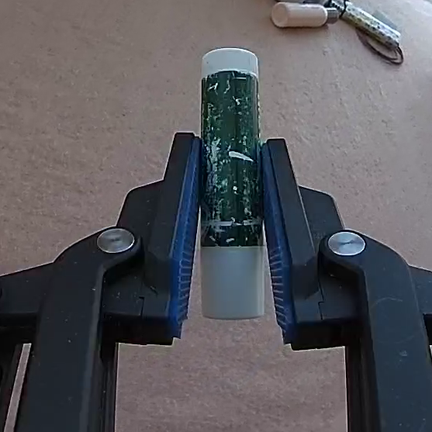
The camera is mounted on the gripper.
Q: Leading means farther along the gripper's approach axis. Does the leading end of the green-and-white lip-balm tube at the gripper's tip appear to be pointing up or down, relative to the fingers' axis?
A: up
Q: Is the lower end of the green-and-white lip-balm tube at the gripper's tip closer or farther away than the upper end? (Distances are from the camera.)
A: closer
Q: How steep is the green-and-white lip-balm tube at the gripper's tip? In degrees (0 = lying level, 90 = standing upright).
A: 18°
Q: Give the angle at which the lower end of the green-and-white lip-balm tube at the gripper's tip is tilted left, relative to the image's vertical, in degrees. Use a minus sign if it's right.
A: -2
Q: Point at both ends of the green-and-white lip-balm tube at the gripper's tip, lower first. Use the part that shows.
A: (234, 319) and (227, 48)
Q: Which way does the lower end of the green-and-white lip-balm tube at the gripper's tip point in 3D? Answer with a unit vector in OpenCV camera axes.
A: (0.01, 0.99, -0.13)
